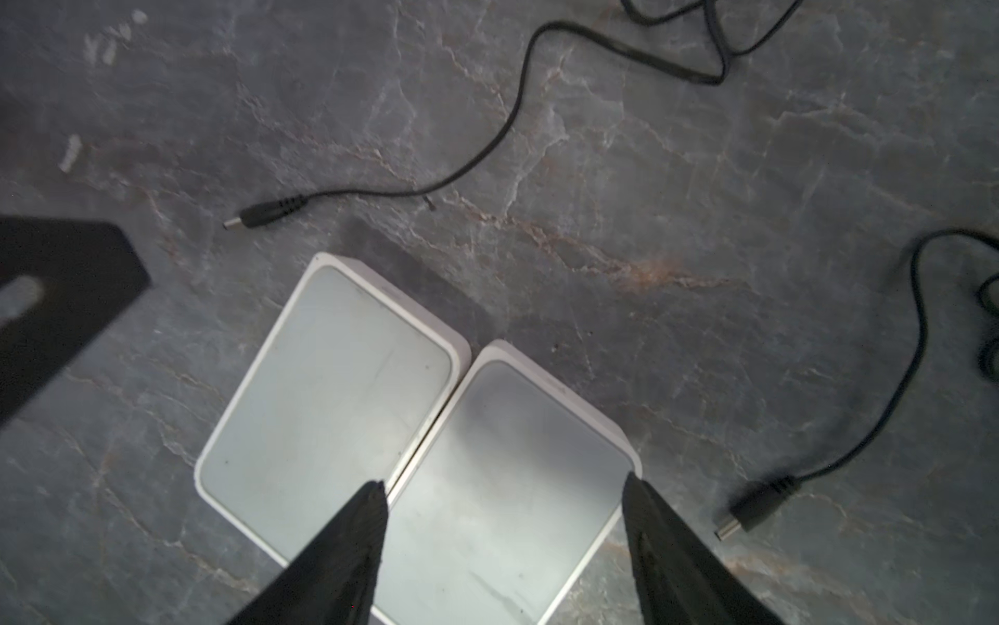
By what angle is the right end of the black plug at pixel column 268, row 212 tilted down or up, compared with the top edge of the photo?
19° up.
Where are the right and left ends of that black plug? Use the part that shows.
column 309, row 198 and column 224, row 227
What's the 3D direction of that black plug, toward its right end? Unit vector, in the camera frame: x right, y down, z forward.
x=0.95, y=-0.32, z=0.02
